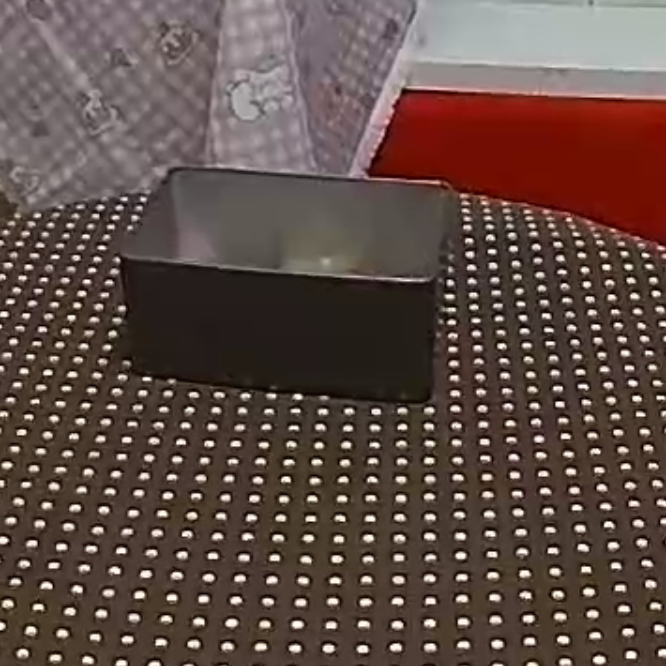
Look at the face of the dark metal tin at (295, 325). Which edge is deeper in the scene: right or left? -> the left edge
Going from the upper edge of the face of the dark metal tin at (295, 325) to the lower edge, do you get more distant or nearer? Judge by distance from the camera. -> more distant
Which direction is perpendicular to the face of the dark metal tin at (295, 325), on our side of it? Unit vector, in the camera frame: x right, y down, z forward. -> [-0.16, 0.56, -0.81]
